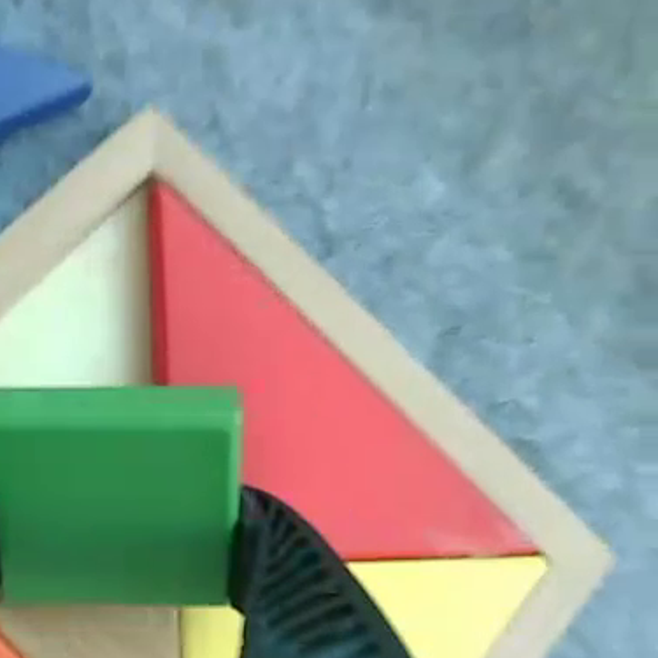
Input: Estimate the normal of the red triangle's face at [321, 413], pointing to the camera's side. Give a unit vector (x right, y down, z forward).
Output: [0.42, -0.24, -0.88]
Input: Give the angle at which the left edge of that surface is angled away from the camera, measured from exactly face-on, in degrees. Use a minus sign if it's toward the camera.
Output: -25
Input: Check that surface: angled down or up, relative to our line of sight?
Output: up
